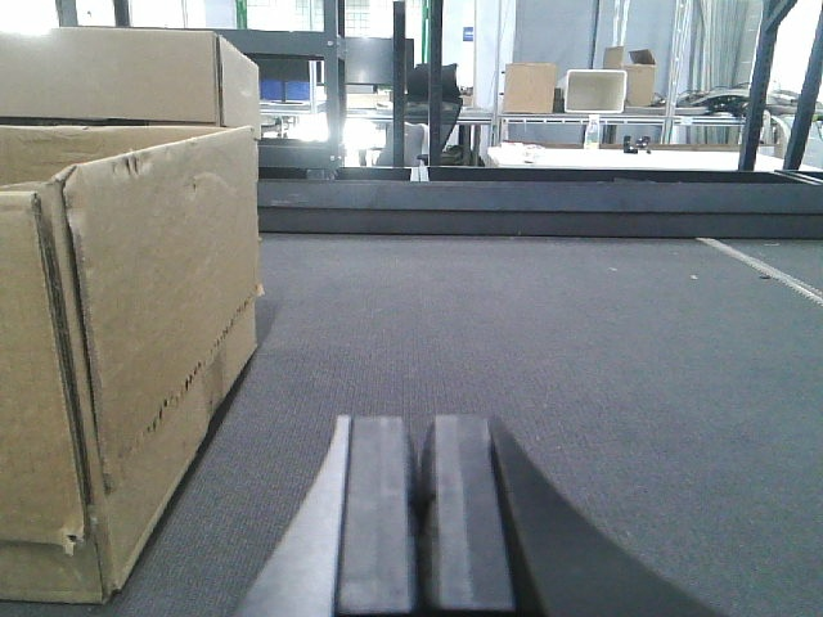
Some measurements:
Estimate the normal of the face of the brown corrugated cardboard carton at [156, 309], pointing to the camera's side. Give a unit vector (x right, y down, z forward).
(1.00, 0.04, 0.02)
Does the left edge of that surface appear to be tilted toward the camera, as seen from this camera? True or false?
True.
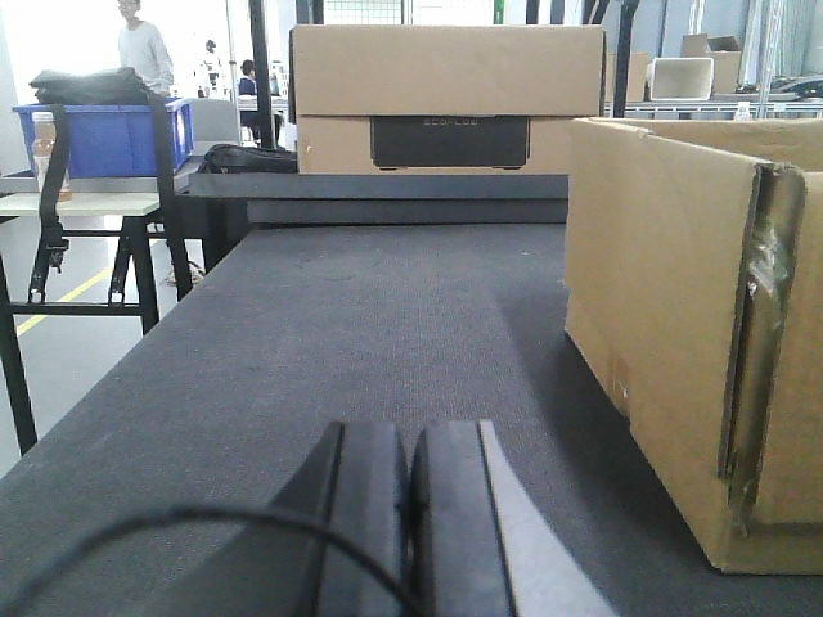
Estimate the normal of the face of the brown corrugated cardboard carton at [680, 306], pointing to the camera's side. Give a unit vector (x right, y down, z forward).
(-1.00, 0.05, 0.02)
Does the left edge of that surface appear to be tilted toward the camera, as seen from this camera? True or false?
False.
